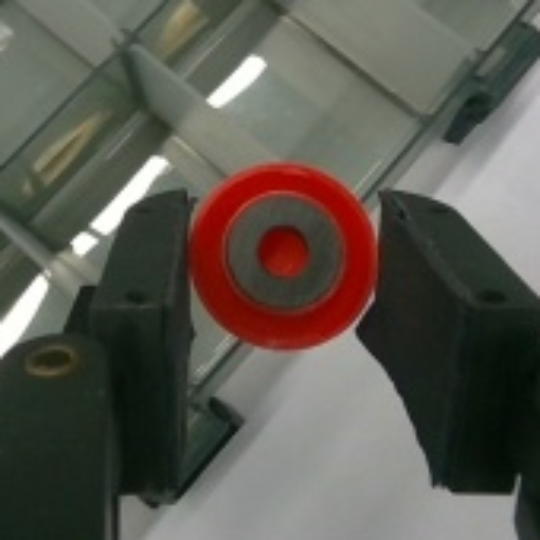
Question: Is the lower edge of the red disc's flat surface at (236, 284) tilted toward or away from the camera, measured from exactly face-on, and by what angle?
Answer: 14° away.

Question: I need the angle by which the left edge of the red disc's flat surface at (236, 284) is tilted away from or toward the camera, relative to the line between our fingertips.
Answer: 4° away.

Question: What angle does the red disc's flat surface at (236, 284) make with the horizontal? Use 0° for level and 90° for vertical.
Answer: 20°.

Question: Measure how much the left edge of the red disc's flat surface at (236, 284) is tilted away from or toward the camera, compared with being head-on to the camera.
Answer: 4° away.

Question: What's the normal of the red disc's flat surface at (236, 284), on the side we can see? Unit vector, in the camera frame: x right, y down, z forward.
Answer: (-0.02, 0.23, -0.97)

